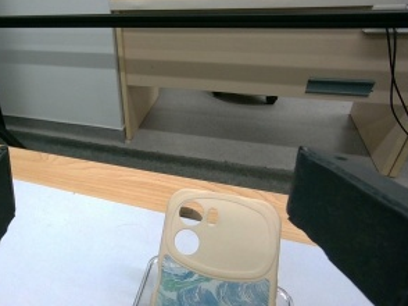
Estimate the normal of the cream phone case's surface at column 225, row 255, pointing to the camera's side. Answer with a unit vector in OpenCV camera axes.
x=-0.06, y=-0.30, z=-0.95

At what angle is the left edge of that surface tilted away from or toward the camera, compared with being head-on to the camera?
0 deg

